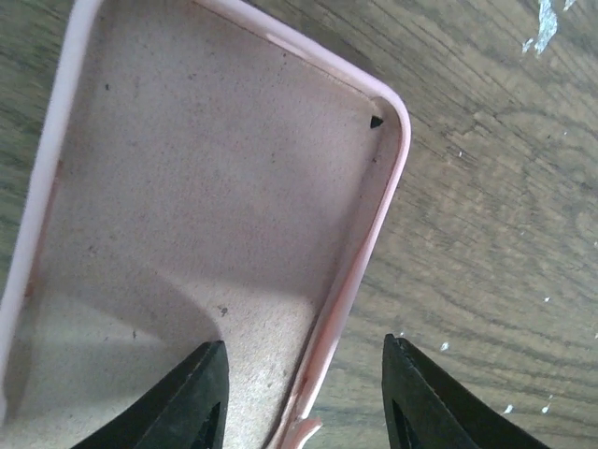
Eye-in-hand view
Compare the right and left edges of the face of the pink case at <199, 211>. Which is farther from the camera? The right edge
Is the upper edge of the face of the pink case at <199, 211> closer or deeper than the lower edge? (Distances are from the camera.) Closer
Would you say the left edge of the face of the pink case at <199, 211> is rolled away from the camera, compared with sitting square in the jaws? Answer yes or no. No
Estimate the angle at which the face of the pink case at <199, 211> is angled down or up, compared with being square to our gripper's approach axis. Up by 8 degrees
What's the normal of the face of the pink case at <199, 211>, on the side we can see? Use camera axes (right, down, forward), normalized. [0.40, 0.26, -0.88]
